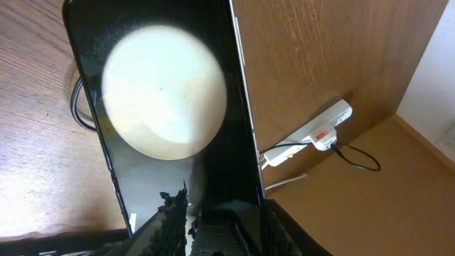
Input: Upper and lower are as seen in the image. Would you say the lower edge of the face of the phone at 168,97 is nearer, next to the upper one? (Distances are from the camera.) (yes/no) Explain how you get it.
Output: Normal (right, down, forward): (-0.06, 0.32, -0.95)
Result: No.
